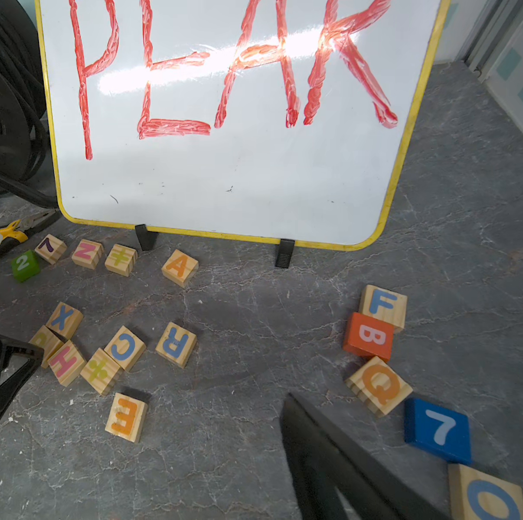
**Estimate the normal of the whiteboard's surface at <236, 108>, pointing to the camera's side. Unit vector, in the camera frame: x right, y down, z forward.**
x=0.02, y=0.37, z=-0.93

